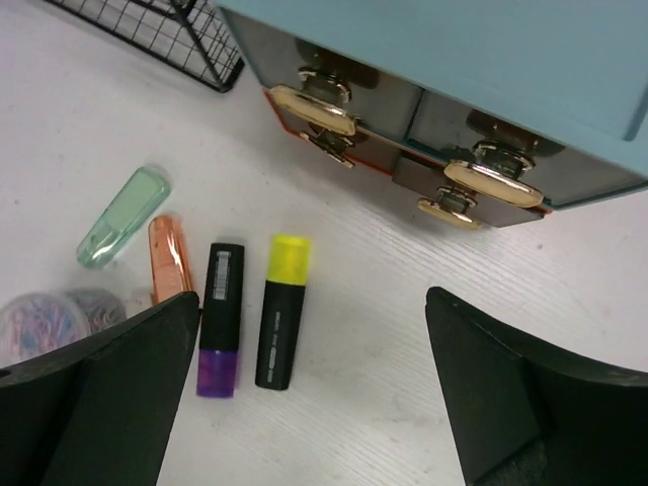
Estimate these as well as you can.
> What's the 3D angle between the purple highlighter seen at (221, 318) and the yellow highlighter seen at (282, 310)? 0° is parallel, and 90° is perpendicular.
6 degrees
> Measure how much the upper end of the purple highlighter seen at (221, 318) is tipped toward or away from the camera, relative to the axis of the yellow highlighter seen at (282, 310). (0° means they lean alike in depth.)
5 degrees away
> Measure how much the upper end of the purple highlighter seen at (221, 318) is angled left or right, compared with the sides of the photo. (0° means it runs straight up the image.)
6 degrees right
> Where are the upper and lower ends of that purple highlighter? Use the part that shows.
(229, 244) and (213, 397)
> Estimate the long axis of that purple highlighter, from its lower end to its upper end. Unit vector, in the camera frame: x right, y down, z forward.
(0.09, -0.99, 0.09)
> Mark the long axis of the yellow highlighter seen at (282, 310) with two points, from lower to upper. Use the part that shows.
(272, 389) and (293, 236)
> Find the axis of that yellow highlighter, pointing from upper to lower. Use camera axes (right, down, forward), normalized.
(-0.14, 0.99, 0.00)
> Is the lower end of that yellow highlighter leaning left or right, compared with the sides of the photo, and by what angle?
8 degrees left
